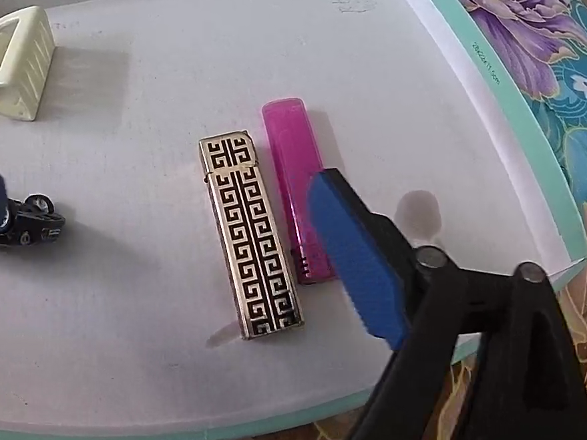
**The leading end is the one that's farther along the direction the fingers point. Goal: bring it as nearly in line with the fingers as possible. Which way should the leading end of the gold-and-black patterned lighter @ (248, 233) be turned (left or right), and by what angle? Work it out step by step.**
Ends: upper (224, 133); lower (270, 333)
Axis, lower to upper (right, down, forward): [-0.28, -0.93, 0.23]
Fingers: [-0.30, -0.60, 0.74]
Result: turn it right by 9 deg

